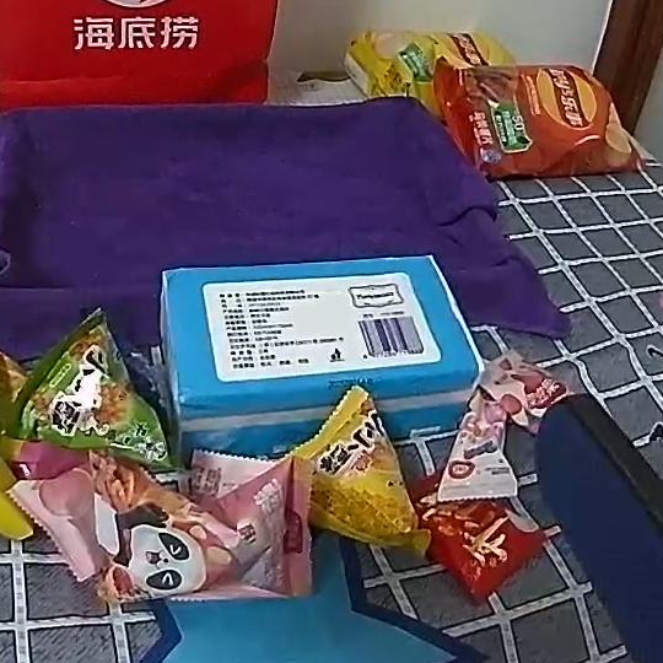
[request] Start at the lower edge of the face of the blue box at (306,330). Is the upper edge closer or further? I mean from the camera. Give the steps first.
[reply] Normal (right, down, forward): (0.17, -0.65, -0.74)
Result: Further
